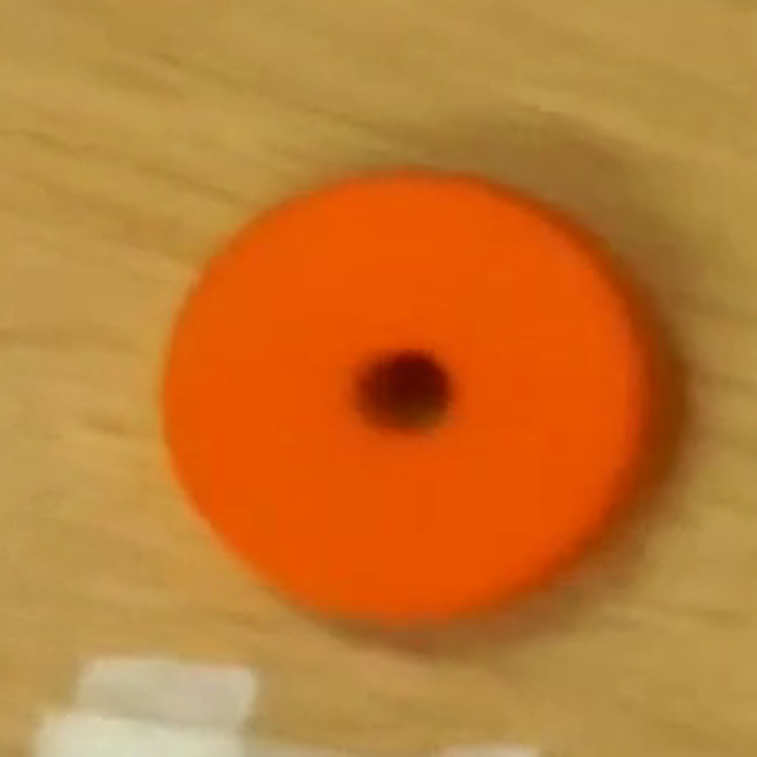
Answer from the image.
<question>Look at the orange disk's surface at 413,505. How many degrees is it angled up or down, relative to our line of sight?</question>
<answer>Down by 4 degrees</answer>
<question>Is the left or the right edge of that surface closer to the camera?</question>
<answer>Right</answer>
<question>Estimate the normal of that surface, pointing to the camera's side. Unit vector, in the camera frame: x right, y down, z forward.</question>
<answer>x=-0.29, y=0.02, z=-0.96</answer>
